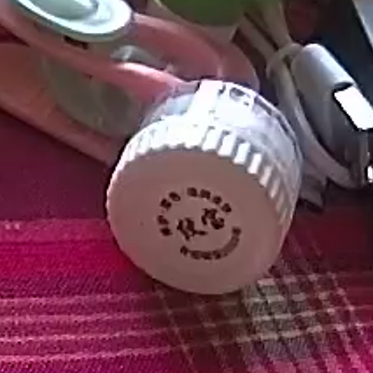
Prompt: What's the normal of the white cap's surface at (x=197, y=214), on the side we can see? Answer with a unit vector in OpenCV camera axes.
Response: [-0.24, 0.55, -0.80]

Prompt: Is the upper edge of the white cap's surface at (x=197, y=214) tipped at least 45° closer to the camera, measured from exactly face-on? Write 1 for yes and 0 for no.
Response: 0

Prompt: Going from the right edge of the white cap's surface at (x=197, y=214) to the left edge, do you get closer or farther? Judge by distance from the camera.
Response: Farther.

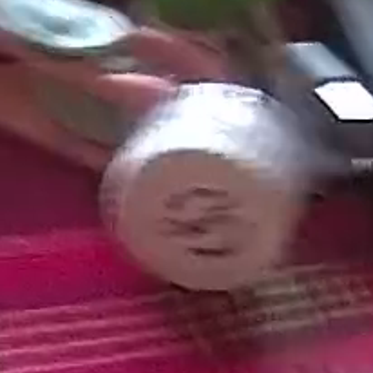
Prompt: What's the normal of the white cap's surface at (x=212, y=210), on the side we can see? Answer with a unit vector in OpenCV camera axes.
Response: [0.10, 0.31, -0.95]

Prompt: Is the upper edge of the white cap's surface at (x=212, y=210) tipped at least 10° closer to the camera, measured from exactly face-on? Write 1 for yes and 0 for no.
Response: 1

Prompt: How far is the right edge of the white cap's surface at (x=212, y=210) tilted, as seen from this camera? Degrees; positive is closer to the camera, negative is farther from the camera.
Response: -7

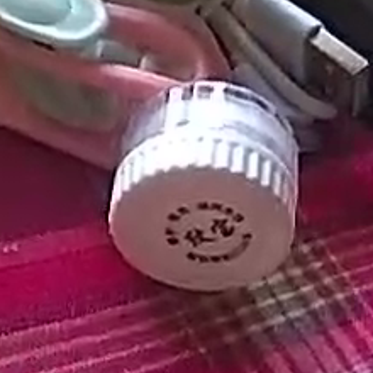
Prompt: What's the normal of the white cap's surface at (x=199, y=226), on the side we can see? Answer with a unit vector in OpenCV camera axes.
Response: [-0.07, 0.70, -0.71]

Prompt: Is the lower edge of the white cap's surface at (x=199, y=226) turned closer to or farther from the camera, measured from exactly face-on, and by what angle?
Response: 47° farther.

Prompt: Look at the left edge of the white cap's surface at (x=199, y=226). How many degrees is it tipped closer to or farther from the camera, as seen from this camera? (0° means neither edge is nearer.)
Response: 5° farther.

